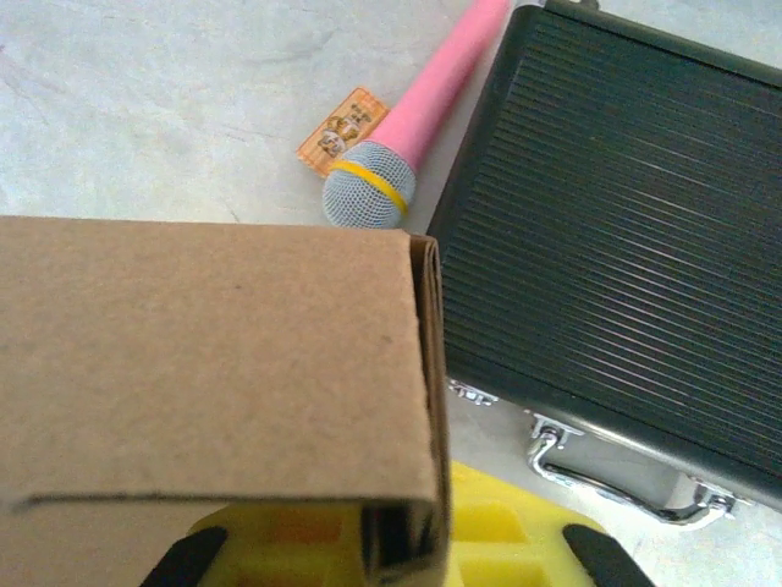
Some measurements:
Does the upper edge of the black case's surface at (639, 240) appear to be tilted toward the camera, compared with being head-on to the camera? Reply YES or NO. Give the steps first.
Normal (right, down, forward): [-0.05, -0.08, -1.00]
Result: NO
